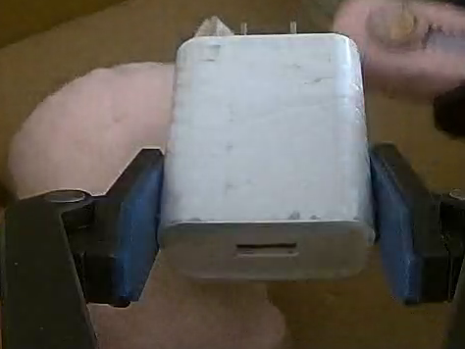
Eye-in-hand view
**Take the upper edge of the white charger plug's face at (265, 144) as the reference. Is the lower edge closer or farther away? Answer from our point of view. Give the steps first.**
Normal (right, down, forward): [-0.11, -0.50, -0.86]
Result: closer

